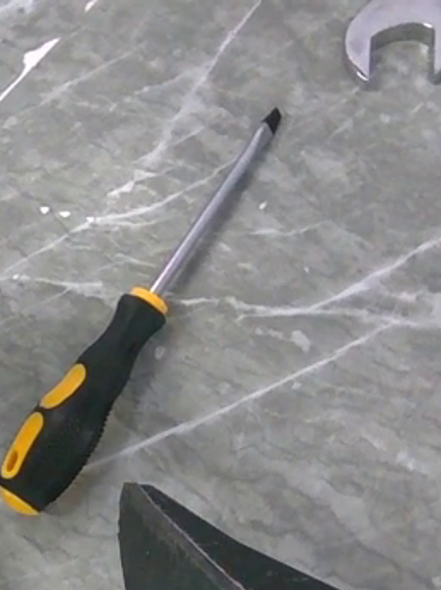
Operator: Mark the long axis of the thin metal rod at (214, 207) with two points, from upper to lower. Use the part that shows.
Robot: (278, 111) and (157, 294)
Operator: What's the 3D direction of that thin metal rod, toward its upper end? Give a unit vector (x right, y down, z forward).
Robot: [0.49, -0.79, 0.36]
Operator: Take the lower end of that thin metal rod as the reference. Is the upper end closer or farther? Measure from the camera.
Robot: farther
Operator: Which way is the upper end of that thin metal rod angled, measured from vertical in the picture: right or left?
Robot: right
